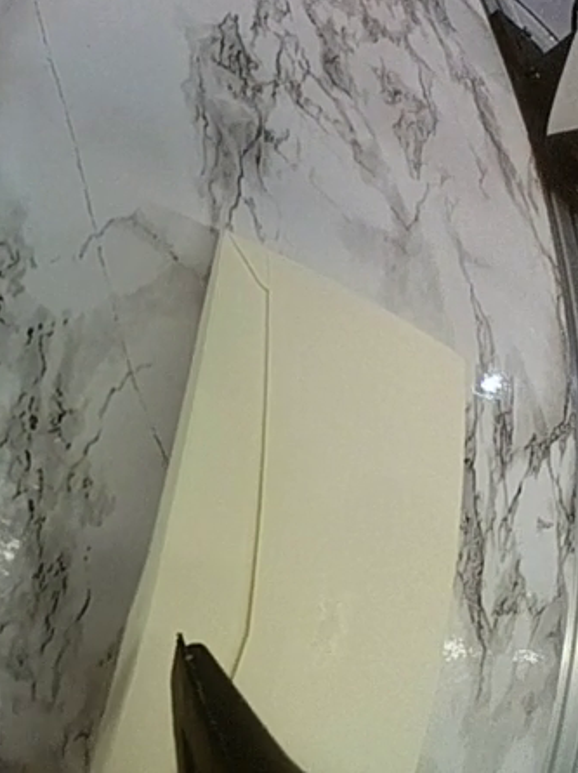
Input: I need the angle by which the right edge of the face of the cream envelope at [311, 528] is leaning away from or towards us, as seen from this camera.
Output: Away from us by 39°.
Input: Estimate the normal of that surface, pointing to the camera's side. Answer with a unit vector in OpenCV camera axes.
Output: (0.59, -0.25, -0.77)
